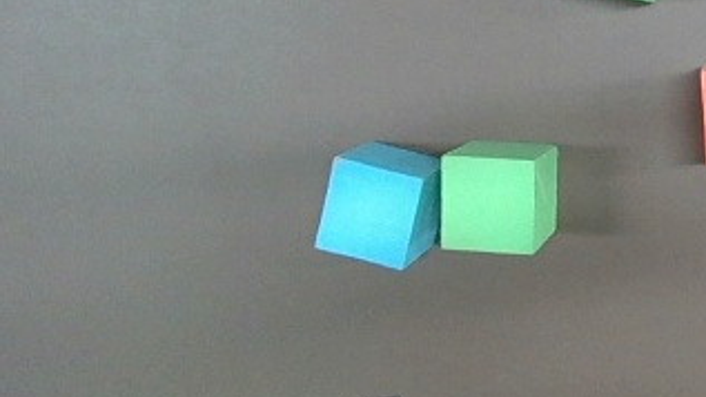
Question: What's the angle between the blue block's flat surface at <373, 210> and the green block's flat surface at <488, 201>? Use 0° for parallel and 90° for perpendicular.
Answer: 1°

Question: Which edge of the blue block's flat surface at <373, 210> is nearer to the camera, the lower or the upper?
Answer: The upper edge

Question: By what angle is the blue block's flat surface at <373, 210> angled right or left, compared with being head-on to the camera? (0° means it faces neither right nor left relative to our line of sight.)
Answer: 23° left

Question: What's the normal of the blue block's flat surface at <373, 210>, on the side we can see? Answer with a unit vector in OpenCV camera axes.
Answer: x=-0.41, y=0.20, z=-0.89

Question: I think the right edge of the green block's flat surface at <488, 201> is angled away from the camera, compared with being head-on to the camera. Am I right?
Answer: No

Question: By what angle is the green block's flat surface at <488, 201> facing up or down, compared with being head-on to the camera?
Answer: 13° down

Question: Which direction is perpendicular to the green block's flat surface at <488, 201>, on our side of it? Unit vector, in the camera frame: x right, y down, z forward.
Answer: x=-0.42, y=0.20, z=-0.88

